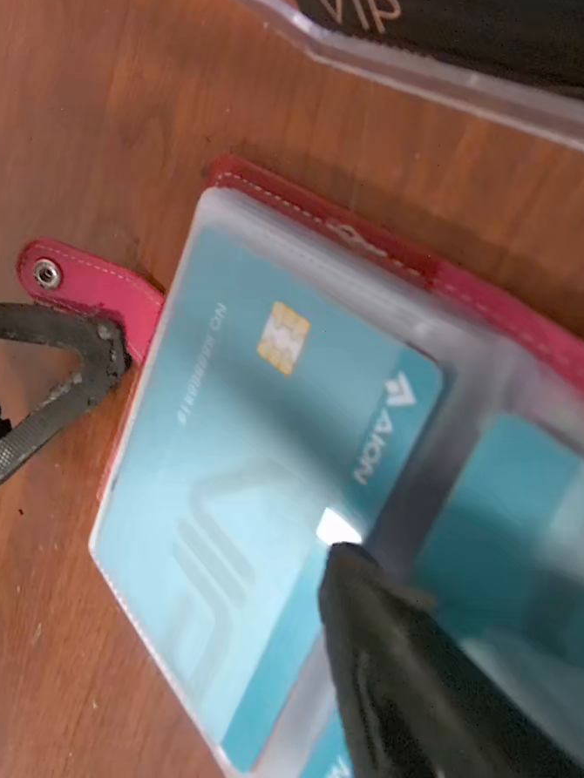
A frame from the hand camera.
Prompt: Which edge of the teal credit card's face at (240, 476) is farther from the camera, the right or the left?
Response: The left edge.

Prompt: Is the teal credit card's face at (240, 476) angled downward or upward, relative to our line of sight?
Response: Downward.

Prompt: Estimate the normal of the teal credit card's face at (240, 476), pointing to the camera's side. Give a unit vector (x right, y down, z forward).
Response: (-0.62, 0.09, -0.78)

